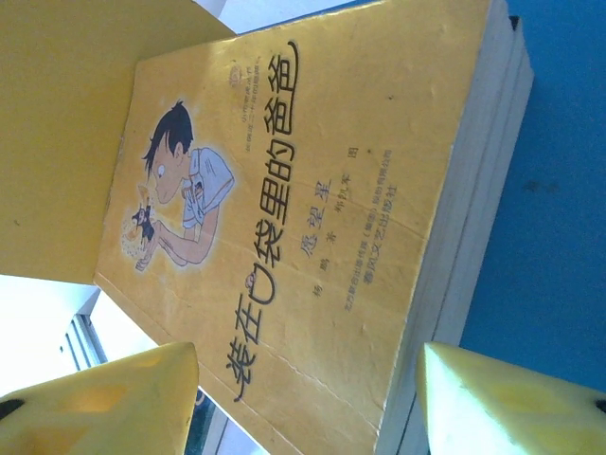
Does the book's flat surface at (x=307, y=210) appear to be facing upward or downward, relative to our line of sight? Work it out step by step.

Normal (right, down, forward): [-0.68, -0.12, -0.72]
Result: Upward.

